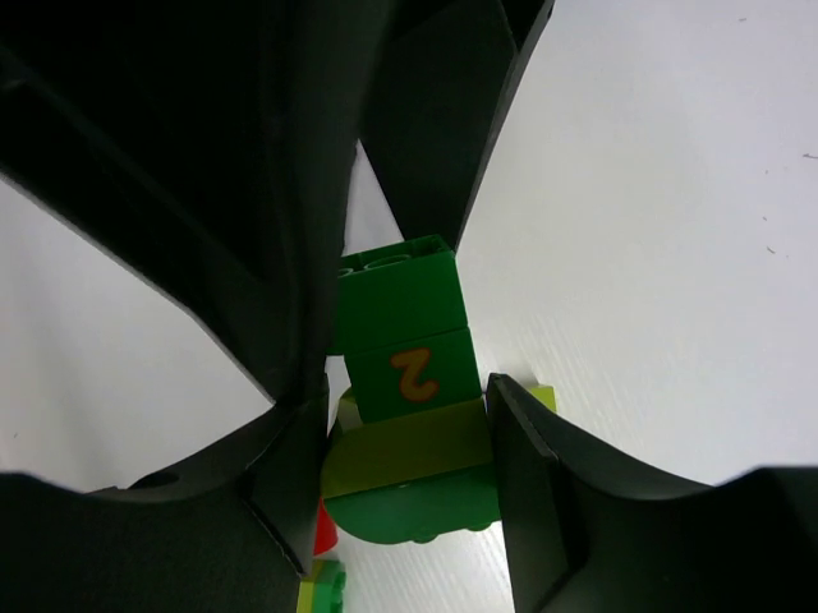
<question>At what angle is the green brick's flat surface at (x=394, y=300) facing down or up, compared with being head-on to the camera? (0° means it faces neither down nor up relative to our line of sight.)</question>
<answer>Down by 14 degrees.</answer>
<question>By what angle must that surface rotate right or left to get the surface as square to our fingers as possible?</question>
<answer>Turn it left by 2 degrees.</answer>
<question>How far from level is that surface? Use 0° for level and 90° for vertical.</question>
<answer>20 degrees.</answer>
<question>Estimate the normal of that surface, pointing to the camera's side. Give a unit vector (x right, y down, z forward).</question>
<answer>x=0.02, y=0.24, z=-0.97</answer>
